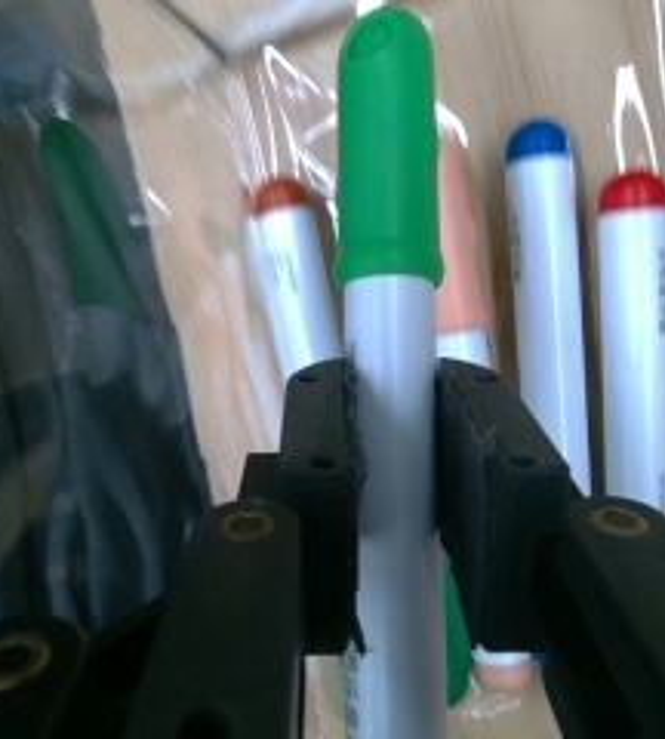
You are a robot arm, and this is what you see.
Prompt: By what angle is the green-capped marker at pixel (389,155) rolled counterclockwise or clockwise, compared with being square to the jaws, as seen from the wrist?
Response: 4 deg CCW

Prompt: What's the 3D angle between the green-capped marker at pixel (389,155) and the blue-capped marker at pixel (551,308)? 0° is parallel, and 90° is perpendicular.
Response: 3 deg

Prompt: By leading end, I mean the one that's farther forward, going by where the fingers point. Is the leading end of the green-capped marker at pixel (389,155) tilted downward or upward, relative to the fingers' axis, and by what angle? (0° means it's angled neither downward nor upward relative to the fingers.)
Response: 69 deg up

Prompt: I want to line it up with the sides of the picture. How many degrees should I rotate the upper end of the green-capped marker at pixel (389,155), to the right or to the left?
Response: Turn it 3 deg right

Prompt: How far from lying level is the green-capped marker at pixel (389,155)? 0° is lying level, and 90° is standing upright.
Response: 7 deg

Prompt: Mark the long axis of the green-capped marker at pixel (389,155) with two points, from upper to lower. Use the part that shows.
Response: (380,8) and (396,287)

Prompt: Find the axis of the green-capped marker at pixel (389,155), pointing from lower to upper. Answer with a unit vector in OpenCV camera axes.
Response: (-0.05, -1.00, 0.06)

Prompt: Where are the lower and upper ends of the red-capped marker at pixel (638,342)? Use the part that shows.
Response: (638,513) and (637,168)

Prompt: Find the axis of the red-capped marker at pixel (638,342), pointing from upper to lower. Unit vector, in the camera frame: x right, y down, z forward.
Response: (0.01, 1.00, 0.02)

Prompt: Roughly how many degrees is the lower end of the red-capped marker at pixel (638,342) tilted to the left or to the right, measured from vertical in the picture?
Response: 0 deg

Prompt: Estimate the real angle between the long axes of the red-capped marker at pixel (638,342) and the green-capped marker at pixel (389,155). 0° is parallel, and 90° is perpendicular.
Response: 5 deg

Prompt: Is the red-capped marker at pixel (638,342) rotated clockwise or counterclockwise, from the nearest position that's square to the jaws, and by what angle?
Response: 1 deg CCW

